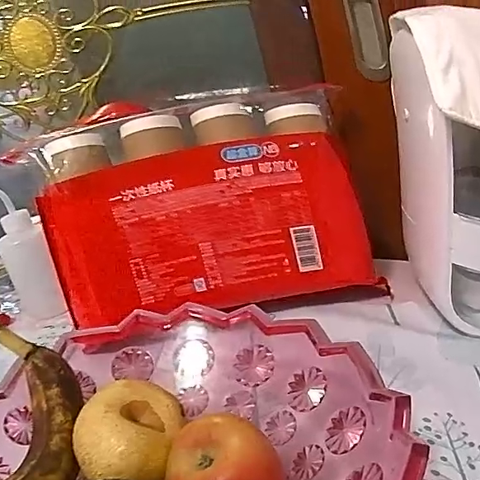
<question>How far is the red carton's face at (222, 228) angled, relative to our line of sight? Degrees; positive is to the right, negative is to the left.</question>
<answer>8</answer>
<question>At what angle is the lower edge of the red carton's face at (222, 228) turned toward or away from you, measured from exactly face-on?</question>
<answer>4° toward me.</answer>
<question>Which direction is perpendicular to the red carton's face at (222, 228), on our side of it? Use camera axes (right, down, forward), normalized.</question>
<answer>x=0.17, y=-0.04, z=-0.99</answer>
